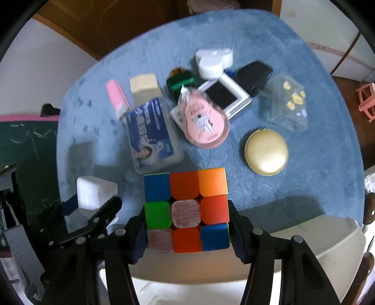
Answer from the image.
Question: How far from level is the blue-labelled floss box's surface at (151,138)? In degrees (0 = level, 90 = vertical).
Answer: 1 degree

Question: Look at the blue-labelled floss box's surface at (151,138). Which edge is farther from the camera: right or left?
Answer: Left

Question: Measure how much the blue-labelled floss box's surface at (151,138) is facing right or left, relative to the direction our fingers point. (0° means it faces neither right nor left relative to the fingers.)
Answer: 14 degrees left

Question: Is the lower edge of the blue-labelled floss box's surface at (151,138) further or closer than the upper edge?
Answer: Closer

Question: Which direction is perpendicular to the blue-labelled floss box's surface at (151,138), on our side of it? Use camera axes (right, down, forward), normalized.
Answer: [-0.24, -0.13, -0.96]

